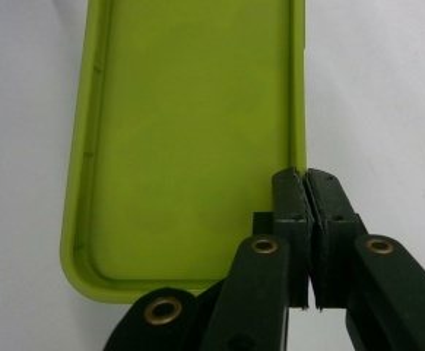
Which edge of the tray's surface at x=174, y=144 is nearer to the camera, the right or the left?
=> right
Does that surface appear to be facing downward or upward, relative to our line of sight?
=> up
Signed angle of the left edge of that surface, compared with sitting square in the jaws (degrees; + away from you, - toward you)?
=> -3
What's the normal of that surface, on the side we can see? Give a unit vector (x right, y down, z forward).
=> [-0.13, -0.16, -0.98]
